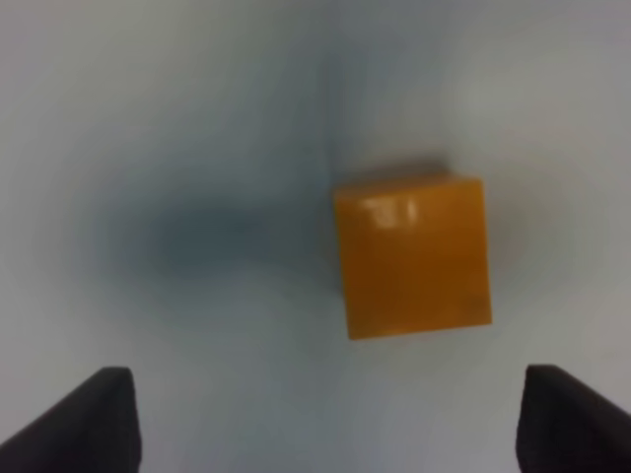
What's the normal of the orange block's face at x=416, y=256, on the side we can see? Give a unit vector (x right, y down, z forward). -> x=-0.04, y=0.15, z=-0.99
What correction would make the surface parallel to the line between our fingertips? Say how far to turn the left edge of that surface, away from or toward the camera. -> Turn it 2 degrees toward the camera
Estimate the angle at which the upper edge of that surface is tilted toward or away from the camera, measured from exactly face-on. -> 11 degrees toward
